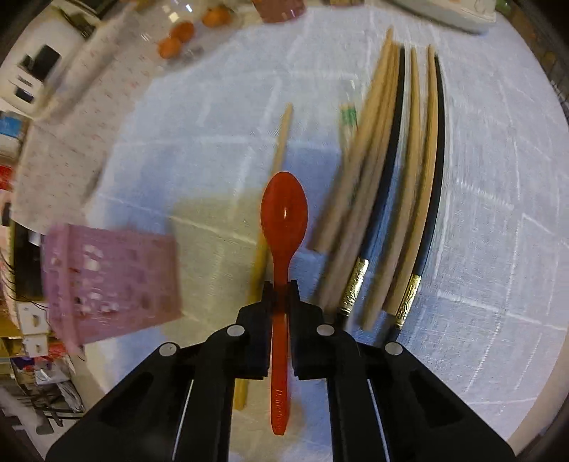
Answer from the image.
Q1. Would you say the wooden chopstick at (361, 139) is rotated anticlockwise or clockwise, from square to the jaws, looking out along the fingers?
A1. clockwise

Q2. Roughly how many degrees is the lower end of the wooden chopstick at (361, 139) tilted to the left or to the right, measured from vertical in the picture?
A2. 17 deg left

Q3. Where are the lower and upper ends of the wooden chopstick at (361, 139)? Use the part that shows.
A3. (320, 253) and (390, 27)

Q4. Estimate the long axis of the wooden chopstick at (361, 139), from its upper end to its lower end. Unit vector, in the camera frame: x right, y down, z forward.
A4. x=-0.37, y=0.93, z=0.01

